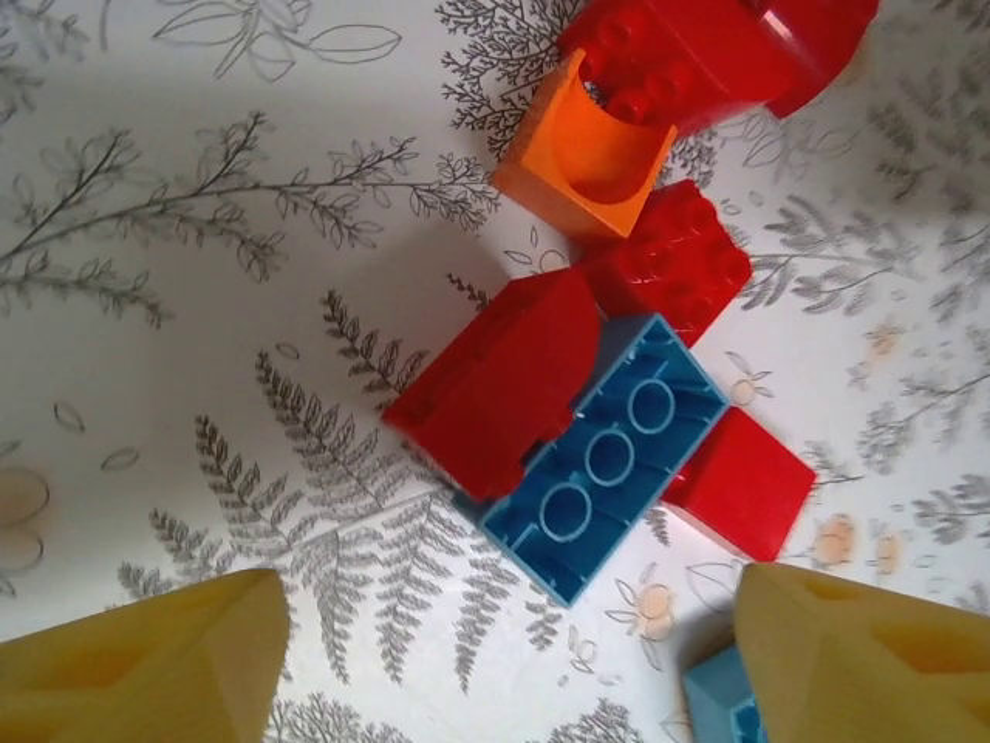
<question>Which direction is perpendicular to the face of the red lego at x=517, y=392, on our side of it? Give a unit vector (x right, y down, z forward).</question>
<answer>x=0.35, y=0.02, z=-0.94</answer>
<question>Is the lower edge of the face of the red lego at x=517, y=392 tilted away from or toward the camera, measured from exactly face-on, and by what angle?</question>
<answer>3° away from the camera.</answer>
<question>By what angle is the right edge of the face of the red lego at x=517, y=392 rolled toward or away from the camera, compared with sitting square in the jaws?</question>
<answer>22° away from the camera.</answer>
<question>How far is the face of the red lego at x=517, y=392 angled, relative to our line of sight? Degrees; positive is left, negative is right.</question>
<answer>-22</answer>
